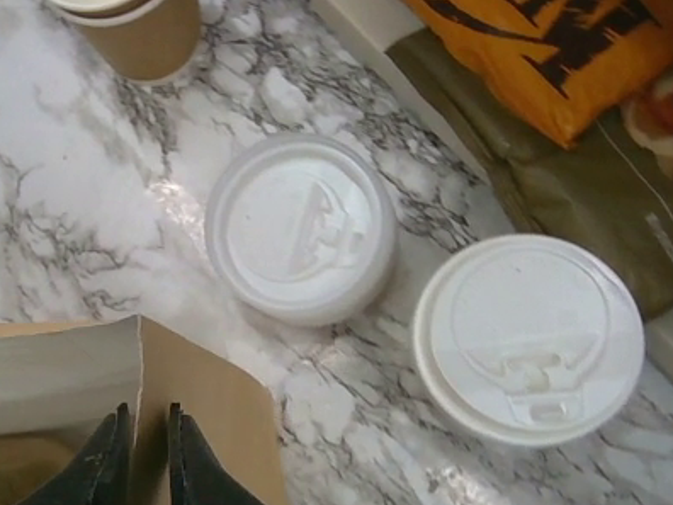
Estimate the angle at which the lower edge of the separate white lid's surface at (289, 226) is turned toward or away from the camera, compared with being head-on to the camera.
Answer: 13 degrees toward the camera.
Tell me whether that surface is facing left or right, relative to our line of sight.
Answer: Left.
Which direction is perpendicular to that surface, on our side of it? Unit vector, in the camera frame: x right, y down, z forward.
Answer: (-0.16, -0.19, -0.97)
